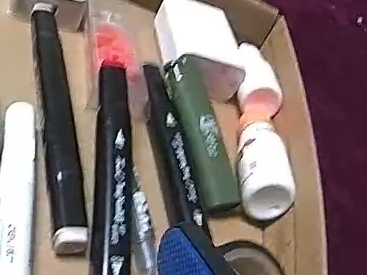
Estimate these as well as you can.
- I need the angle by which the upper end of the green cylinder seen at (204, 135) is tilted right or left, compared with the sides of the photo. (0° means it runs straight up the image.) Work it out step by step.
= Ends: upper (177, 58); lower (226, 213)
Result: Left by 17°.
